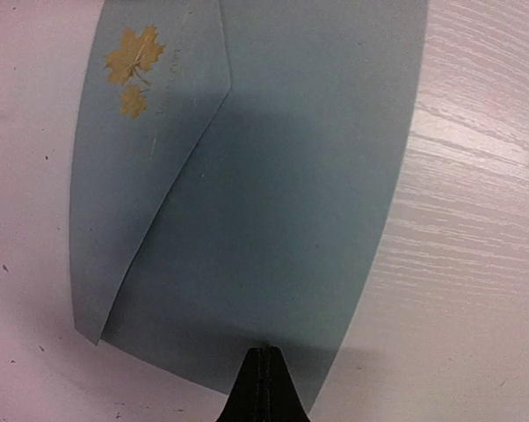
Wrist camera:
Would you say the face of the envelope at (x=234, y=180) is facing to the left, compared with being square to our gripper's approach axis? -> yes
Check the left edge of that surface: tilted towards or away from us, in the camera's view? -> away from us
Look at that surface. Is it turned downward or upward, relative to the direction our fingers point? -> upward
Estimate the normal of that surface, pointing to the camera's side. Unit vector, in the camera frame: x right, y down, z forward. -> [-0.23, 0.20, -0.95]
